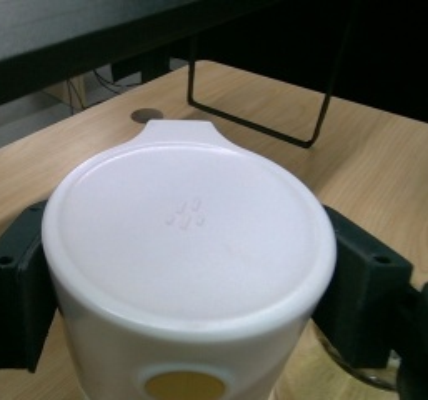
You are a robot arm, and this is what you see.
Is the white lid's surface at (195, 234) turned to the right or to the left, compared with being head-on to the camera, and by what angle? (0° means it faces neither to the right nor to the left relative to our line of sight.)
6 degrees right
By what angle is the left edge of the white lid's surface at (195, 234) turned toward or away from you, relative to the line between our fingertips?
3 degrees away
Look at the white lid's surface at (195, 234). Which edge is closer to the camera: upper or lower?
lower
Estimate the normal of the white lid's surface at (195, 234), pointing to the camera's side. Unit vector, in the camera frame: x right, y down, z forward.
(0.11, -0.70, -0.71)
